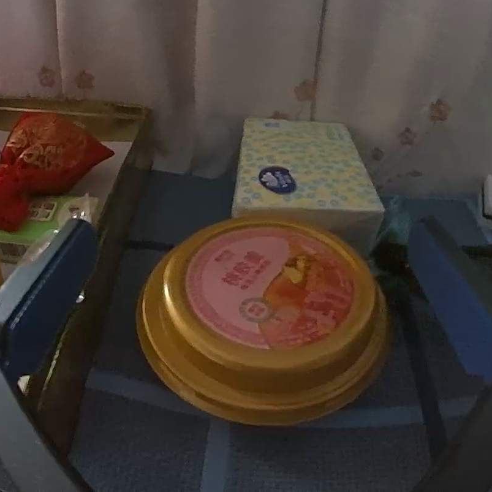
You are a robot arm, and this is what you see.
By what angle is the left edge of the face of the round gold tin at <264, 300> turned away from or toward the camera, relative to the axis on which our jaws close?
5° toward the camera

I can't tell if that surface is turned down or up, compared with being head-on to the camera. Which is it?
up

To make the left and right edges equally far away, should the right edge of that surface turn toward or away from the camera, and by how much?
turn it 8° toward the camera

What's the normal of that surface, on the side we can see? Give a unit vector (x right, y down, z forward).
[0.08, -0.72, -0.68]

